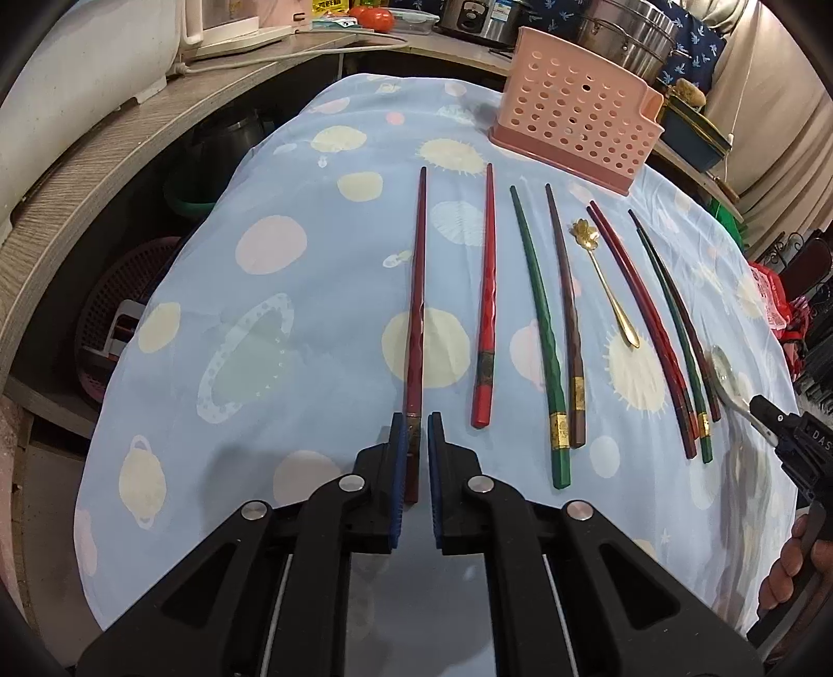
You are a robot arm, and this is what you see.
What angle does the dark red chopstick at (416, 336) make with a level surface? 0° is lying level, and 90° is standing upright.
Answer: 0 degrees
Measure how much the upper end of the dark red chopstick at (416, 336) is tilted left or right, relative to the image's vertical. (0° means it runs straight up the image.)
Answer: 2 degrees right
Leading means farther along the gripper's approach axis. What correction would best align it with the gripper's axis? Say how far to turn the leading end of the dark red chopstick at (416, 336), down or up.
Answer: turn it 45 degrees down
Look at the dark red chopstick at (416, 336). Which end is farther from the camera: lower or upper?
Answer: upper
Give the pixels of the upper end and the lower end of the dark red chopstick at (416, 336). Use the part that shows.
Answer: (423, 167) and (410, 506)
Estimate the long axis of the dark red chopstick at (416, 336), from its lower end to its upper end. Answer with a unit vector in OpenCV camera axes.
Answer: [0.03, -0.87, 0.49]
